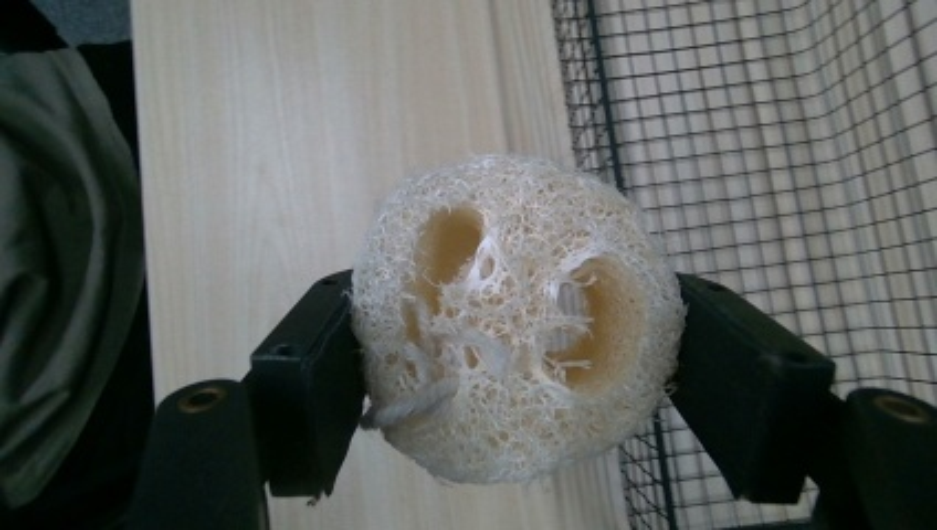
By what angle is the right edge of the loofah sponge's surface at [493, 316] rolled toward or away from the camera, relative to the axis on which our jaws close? Away by 1 deg
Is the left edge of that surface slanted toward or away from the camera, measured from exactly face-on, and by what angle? Toward by 4 deg
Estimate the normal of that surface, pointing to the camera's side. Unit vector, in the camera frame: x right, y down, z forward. x=0.03, y=-0.16, z=-0.99
